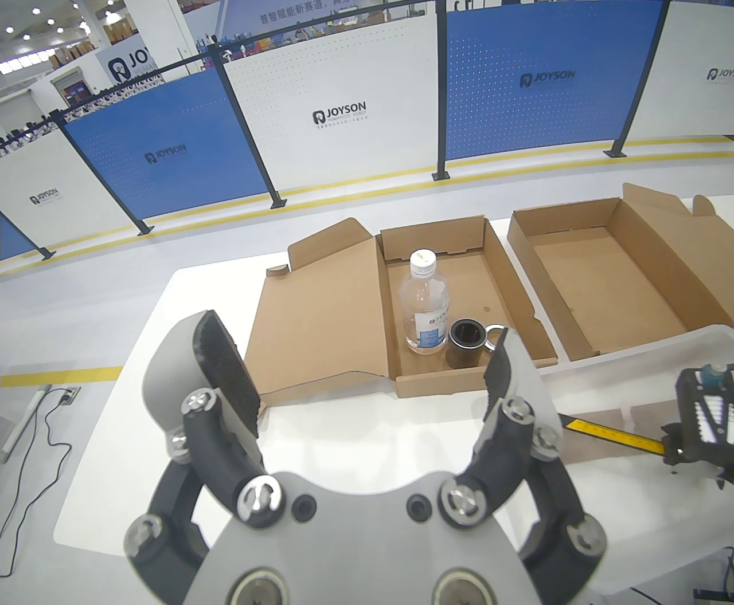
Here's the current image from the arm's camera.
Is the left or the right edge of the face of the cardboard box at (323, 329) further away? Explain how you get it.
Normal (right, down, forward): [-0.40, -0.59, -0.70]
Result: the left edge

